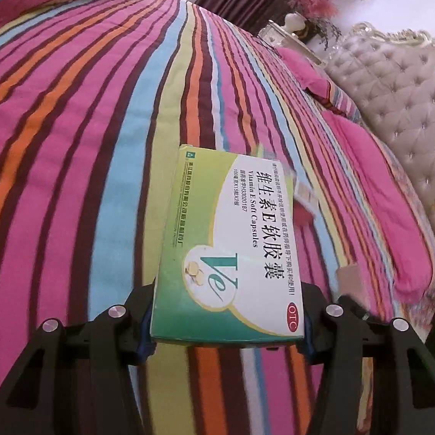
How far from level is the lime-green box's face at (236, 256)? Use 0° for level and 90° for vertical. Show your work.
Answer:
Normal (right, down, forward): [0.13, -0.48, -0.87]
Up: [0.52, -0.46, -0.72]
Result: 25 degrees
